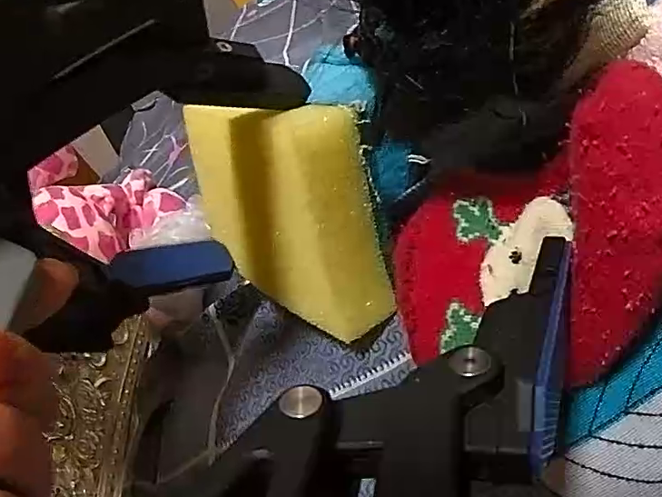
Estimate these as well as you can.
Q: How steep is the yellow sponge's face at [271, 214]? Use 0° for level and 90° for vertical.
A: 57 degrees
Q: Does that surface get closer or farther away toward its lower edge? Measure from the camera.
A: farther away
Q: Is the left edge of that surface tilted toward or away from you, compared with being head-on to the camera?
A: away
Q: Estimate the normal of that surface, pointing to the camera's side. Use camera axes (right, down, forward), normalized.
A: (-0.79, 0.37, -0.50)
